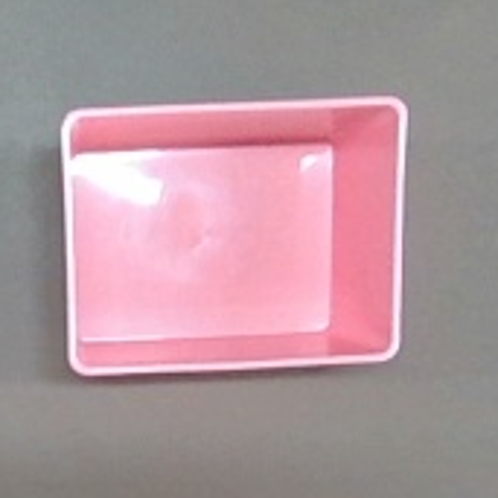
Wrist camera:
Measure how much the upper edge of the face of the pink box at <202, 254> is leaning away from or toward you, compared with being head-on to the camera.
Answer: 1 deg away from me
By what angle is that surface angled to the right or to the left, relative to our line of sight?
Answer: 12 deg to the right
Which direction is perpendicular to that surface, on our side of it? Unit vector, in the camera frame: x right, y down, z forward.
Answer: (0.25, -0.01, -0.97)
